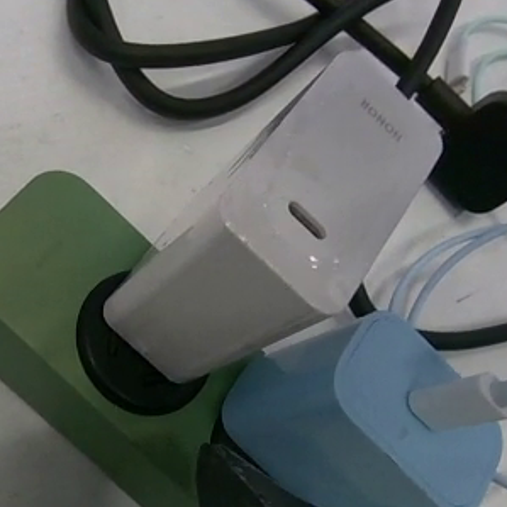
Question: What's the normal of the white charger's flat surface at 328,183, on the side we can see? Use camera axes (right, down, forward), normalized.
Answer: (0.51, -0.39, -0.77)

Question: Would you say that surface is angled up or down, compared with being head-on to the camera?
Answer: Up.

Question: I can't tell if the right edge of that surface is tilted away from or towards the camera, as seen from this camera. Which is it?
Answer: Away from the camera.

